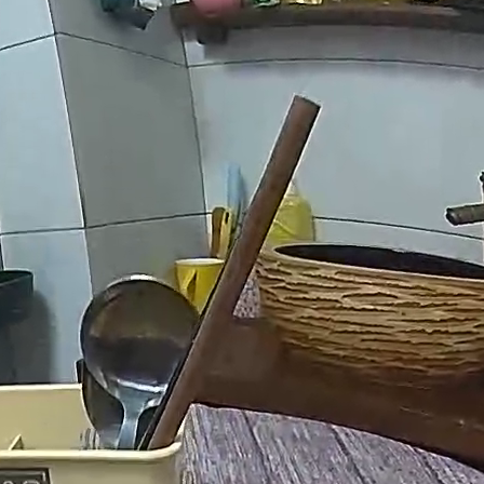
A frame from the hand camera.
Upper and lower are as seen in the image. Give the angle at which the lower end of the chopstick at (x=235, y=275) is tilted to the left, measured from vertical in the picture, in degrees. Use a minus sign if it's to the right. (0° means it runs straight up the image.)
23
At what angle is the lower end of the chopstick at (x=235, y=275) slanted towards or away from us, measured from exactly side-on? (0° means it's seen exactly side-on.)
Away from us by 8°.
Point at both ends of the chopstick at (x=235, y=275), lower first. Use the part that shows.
(x=155, y=453) and (x=306, y=99)
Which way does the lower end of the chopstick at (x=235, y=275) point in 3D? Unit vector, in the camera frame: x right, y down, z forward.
x=-0.40, y=0.91, z=0.08
